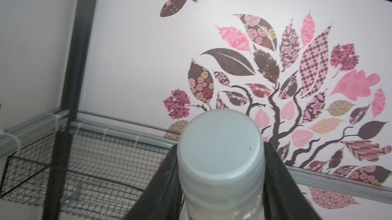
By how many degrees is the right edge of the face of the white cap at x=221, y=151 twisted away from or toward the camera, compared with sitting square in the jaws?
toward by 2 degrees

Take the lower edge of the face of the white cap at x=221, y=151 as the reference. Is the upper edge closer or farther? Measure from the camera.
farther

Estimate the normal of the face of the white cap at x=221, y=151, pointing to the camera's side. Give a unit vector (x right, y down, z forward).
(-0.12, -0.66, -0.74)

